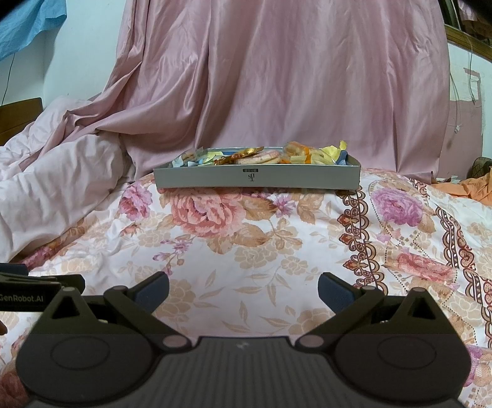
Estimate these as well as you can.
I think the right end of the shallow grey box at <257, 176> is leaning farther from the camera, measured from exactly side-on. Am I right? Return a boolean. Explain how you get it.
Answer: Ends: right <360, 180>; left <153, 178>
Axis, left to right (right, down, forward): x=0.97, y=0.03, z=-0.25
Result: false
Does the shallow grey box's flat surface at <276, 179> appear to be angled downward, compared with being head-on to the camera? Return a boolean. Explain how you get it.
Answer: Normal (right, down, forward): x=-0.23, y=0.50, z=-0.84
Result: true
